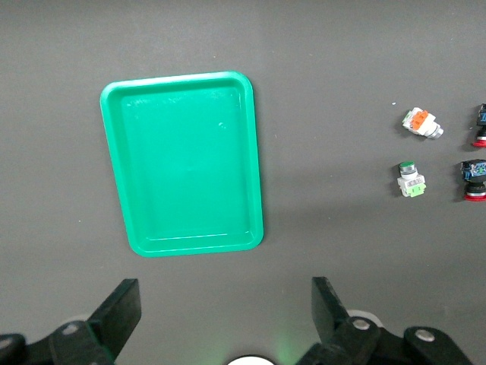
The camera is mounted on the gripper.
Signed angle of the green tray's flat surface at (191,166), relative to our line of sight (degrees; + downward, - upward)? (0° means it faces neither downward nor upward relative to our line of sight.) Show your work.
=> Normal (right, down, forward): (-0.01, 0.26, -0.97)
Result: 12
